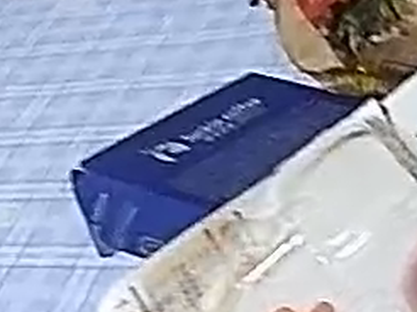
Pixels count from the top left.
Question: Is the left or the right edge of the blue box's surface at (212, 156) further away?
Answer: The left edge

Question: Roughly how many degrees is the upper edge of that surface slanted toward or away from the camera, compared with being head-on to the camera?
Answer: Away from the camera by 63°

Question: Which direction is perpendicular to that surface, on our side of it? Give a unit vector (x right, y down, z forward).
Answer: (-0.10, -0.88, -0.46)

